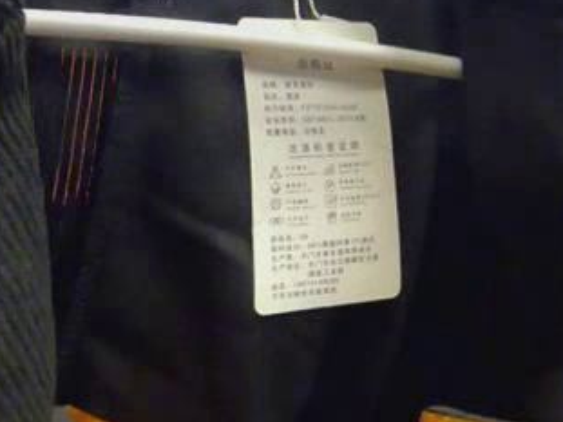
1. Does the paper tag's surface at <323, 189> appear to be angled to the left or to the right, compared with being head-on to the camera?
to the right
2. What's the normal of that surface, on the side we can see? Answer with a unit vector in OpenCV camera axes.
[0.46, 0.01, -0.89]
